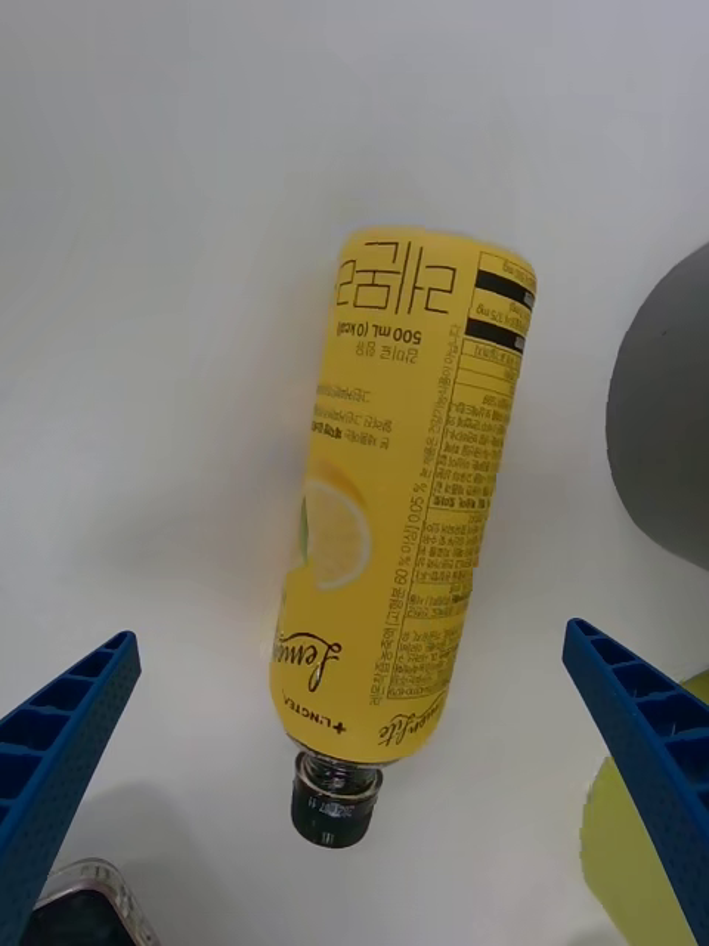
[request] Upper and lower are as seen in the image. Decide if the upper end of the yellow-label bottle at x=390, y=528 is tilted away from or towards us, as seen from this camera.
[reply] Towards.
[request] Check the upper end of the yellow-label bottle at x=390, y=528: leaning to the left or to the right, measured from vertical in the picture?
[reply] Right.
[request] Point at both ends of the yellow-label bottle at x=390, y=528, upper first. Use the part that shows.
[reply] x=446, y=233 and x=328, y=846
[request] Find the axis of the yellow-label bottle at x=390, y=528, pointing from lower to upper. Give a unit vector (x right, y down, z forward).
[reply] (0.18, -0.97, -0.14)
